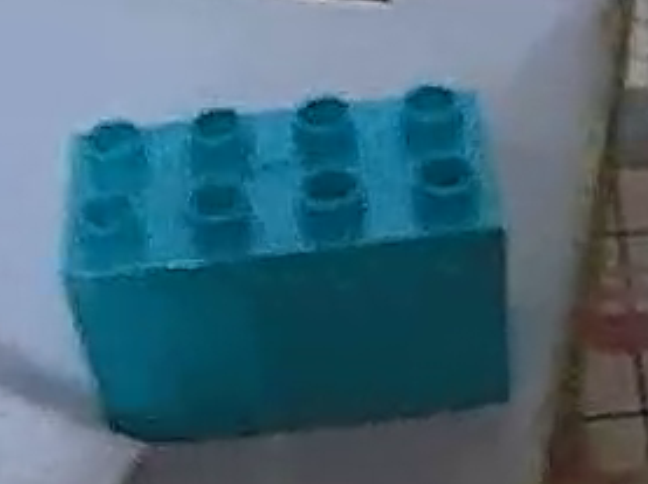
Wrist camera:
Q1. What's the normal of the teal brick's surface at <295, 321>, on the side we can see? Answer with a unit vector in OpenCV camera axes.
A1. x=0.07, y=0.65, z=-0.75

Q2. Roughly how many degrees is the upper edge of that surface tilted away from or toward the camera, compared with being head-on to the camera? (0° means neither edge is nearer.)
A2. 44 degrees toward

